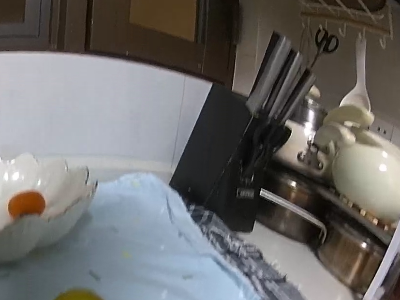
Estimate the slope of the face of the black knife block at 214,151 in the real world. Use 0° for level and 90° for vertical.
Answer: 89°
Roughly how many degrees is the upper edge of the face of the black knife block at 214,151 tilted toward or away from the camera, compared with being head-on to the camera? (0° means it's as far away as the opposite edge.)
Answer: 8° away
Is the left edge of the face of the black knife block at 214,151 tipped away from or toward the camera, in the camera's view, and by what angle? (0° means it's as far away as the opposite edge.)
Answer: 48° away
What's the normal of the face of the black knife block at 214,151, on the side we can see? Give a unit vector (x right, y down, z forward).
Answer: [-0.77, -0.08, -0.63]
